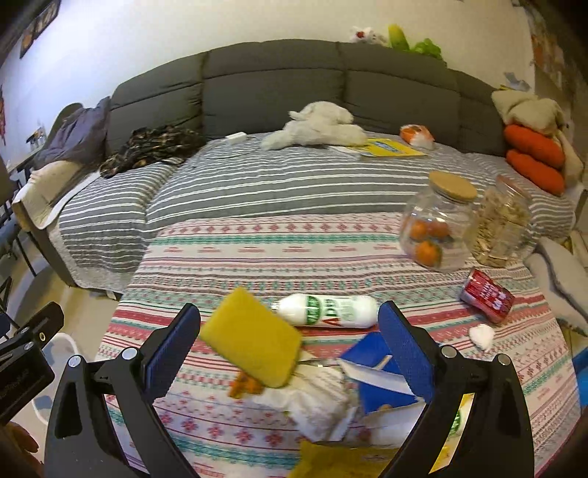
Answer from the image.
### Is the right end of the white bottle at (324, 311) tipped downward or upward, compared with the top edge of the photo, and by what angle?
down by 3 deg

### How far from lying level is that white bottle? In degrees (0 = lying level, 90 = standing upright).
1 deg

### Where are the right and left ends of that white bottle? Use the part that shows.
(378, 312) and (271, 307)

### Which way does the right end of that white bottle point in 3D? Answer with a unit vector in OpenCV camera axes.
[0.99, 0.04, -0.12]

